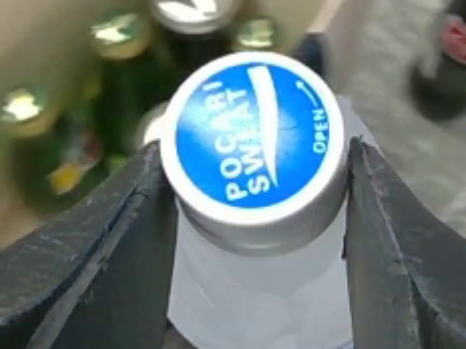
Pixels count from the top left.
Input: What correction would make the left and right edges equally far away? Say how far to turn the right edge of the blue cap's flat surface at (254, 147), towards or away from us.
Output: Turn it away from us by 5 degrees
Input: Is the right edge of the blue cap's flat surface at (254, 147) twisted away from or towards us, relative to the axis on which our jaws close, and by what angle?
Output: Towards us by 1 degree
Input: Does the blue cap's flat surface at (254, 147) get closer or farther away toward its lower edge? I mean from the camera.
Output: Closer
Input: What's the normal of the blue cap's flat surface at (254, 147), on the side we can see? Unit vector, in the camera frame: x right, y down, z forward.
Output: (-0.10, -0.26, -0.96)
